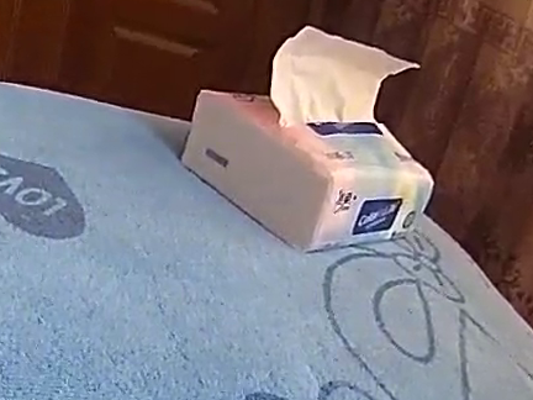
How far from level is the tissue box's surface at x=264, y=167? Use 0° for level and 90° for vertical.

89°

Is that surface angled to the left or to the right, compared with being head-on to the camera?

left

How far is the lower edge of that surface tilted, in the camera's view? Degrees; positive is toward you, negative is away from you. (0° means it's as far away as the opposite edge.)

0

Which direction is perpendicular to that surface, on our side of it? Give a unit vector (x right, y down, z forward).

[-0.57, 0.02, -0.82]

